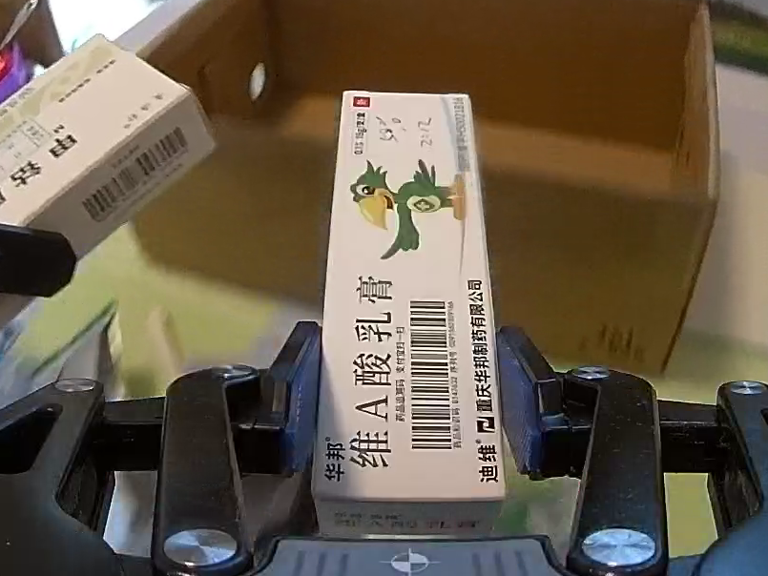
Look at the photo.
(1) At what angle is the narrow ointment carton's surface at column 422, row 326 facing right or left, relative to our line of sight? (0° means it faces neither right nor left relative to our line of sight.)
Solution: 3° right.
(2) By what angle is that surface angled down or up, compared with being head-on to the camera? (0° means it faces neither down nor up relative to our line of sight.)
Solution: 33° up.
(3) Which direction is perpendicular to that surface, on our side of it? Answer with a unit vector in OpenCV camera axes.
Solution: x=0.01, y=-0.59, z=-0.81
